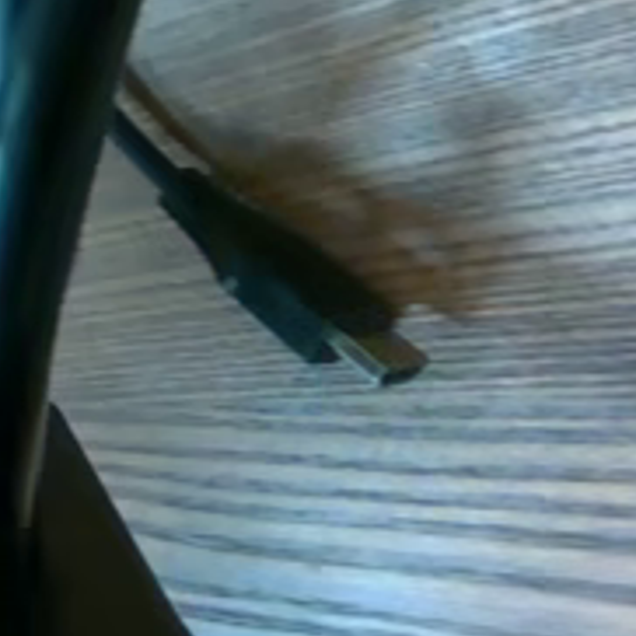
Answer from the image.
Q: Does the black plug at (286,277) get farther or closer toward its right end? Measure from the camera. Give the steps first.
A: Ends: right (411,381); left (170,180)
Axis, left to right (right, down, forward): x=0.75, y=0.63, z=-0.22
Result: Closer
